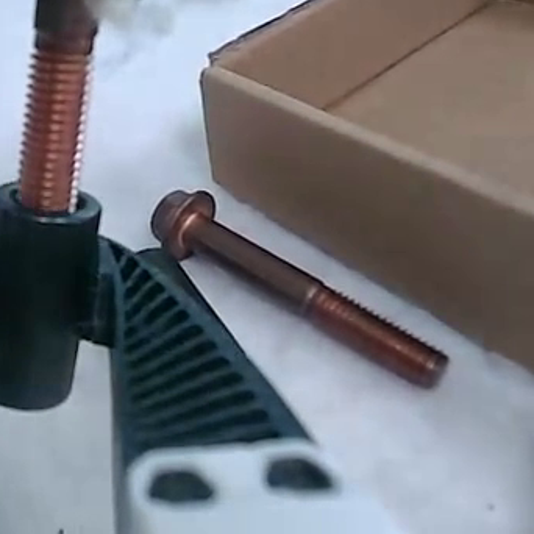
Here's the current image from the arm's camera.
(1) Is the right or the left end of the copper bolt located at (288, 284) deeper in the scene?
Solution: Left
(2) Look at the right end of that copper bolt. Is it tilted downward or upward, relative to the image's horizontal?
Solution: Down
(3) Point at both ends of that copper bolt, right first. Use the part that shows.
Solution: (441, 376) and (157, 205)
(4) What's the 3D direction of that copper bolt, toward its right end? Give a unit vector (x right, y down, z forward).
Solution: x=0.80, y=0.49, z=-0.36
